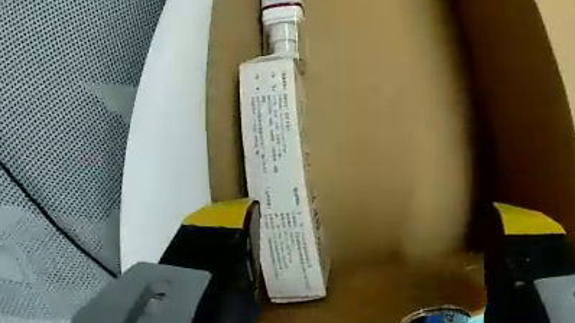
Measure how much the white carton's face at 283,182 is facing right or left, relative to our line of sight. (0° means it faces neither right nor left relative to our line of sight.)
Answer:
left by 10 degrees
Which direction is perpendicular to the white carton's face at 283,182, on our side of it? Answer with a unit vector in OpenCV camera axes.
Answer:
[-0.16, -0.03, -0.99]
